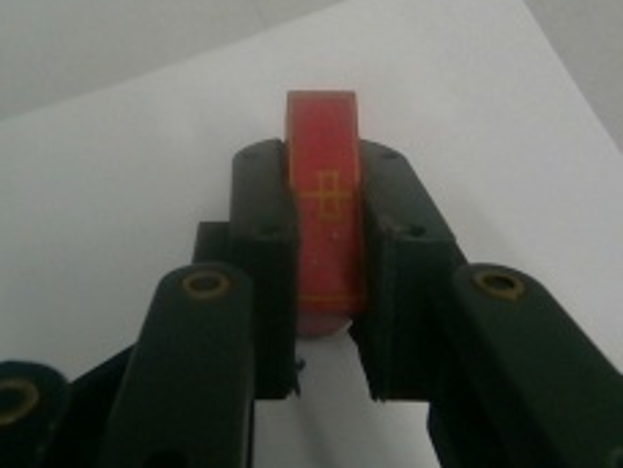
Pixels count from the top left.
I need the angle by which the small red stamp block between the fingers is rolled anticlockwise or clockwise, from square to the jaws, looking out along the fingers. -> 0 degrees.
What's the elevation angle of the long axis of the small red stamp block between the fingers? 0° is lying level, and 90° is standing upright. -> 0 degrees.
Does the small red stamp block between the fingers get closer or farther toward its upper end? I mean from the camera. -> Farther.
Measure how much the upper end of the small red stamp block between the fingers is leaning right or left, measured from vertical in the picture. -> Left by 2 degrees.
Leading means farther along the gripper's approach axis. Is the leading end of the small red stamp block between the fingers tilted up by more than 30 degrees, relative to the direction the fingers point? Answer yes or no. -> Yes.
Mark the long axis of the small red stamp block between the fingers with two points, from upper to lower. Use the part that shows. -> <323, 90> and <333, 335>
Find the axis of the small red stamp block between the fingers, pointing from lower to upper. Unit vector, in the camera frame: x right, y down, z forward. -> x=-0.03, y=-0.96, z=0.28
